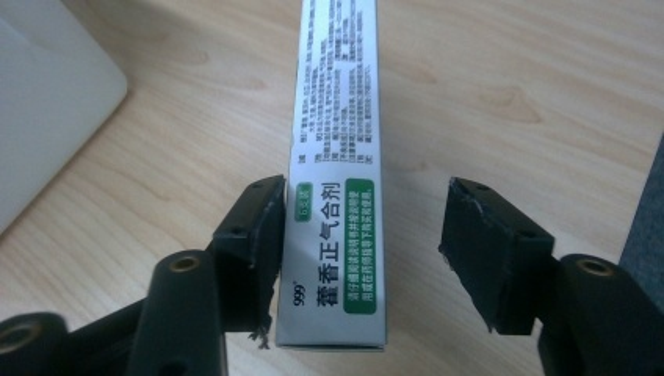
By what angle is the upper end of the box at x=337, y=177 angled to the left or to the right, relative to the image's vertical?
1 degree right
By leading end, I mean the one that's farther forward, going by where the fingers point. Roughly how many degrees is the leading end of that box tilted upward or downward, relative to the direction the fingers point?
51 degrees up
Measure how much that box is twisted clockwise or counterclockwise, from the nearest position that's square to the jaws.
1 degree CW
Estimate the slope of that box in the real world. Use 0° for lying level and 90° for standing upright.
0 degrees
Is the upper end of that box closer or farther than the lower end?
farther
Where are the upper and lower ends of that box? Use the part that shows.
x=339, y=1 and x=335, y=348
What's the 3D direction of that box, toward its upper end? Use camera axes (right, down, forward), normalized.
x=0.01, y=-0.93, z=0.36
